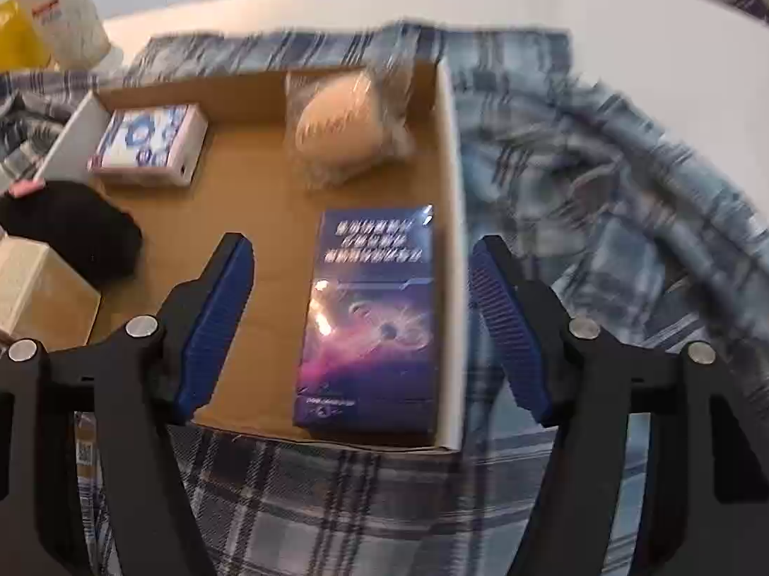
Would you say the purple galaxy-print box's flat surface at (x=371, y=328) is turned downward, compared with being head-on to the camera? no
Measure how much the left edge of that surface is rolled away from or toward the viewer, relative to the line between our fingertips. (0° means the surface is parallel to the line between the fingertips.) 8° away
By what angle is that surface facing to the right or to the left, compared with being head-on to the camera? 6° left
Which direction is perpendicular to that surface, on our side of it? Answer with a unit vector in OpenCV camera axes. x=-0.08, y=-0.38, z=-0.92
